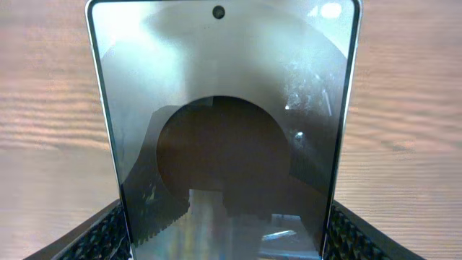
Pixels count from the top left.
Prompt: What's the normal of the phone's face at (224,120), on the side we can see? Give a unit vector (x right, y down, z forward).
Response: x=-0.04, y=0.28, z=-0.96

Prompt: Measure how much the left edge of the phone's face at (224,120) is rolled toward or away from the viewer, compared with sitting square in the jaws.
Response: Away from the viewer by 2 degrees.

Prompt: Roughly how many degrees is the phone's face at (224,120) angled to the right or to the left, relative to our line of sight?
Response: To the left by 4 degrees.

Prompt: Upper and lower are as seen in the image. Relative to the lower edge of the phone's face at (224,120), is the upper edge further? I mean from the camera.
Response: No.

